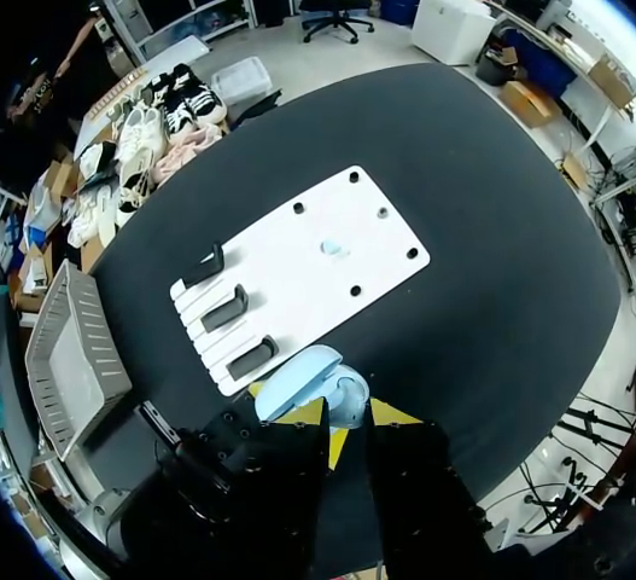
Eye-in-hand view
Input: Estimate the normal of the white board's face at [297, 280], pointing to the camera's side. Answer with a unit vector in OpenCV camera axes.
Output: x=-0.07, y=-0.14, z=-0.99
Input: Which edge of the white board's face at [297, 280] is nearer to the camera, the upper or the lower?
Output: The lower edge.
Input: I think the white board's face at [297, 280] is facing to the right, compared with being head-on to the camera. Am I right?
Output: No.
